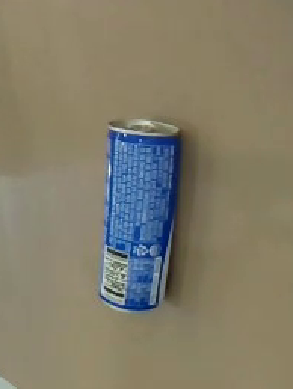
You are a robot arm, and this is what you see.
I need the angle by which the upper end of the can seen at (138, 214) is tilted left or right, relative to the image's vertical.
right by 6°
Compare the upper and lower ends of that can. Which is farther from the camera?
lower
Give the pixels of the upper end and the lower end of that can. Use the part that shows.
(145, 119) and (126, 309)
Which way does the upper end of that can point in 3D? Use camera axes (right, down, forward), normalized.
x=0.11, y=-0.96, z=-0.26
